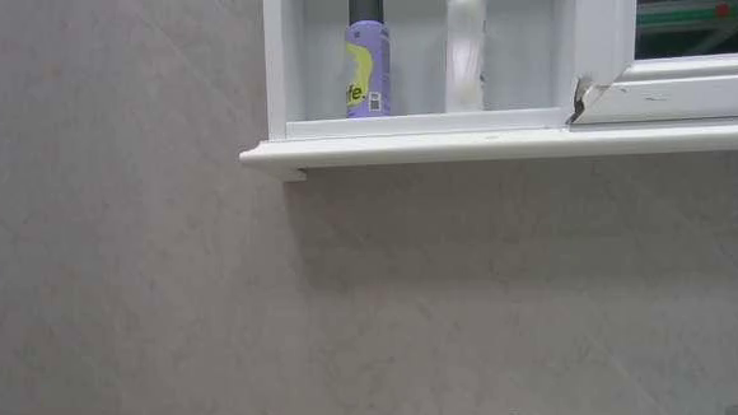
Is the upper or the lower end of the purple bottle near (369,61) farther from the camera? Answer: The upper end.
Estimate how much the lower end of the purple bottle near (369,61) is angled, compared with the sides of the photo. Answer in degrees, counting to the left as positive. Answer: -2
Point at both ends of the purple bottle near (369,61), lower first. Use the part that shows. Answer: (370,117) and (366,0)
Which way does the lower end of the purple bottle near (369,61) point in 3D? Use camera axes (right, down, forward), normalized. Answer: (0.04, 0.99, -0.15)
